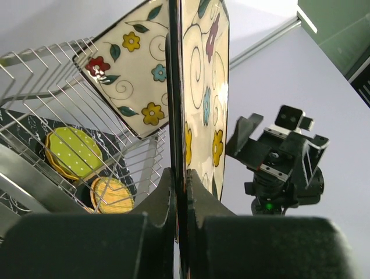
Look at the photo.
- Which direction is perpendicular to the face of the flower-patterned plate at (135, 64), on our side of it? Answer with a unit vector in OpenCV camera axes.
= [0.13, 0.40, -0.91]
